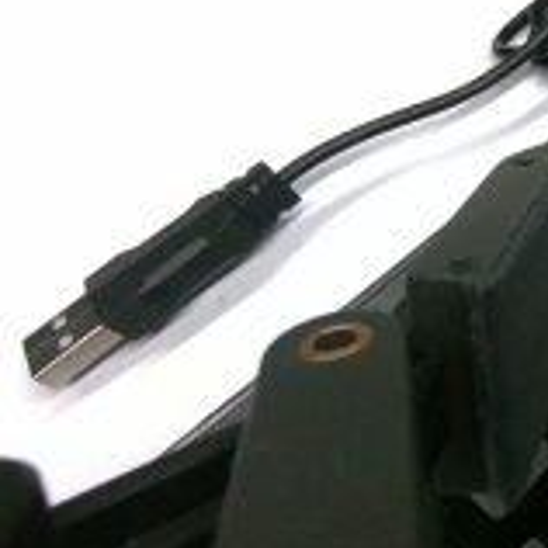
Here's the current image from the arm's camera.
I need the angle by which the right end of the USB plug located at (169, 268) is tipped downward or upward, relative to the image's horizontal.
38° upward.
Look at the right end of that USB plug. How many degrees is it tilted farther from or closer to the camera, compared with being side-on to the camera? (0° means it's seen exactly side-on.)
7° closer to the camera.
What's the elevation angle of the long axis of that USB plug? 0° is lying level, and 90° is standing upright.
5°.
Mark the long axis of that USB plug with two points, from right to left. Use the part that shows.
(282, 180) and (31, 375)
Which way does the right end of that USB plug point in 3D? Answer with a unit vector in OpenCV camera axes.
x=0.72, y=-0.69, z=-0.05
